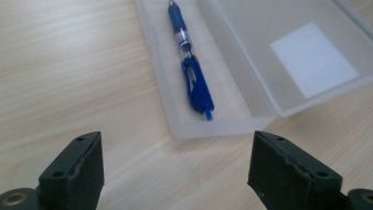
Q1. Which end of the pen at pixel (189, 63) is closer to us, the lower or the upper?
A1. The lower end.

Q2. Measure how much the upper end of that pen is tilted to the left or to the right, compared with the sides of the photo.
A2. To the left by 17 deg.

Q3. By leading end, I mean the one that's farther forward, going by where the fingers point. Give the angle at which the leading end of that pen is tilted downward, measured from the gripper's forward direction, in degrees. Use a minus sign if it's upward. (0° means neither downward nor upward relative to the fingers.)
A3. -41

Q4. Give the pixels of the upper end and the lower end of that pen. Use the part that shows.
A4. (170, 0) and (207, 121)

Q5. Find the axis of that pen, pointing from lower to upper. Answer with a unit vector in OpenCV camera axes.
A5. (-0.21, -0.78, 0.58)

